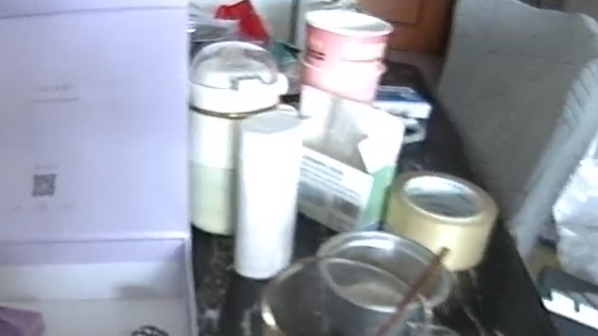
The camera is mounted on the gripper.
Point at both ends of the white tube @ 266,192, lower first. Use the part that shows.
259,279 and 273,106
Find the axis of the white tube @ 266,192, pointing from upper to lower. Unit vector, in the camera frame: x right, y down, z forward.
[-0.10, 0.90, 0.42]
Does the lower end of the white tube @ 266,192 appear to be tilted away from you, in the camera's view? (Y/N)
Y
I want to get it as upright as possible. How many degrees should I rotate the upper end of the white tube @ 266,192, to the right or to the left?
0°
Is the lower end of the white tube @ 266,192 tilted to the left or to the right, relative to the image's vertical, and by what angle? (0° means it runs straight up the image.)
left by 5°
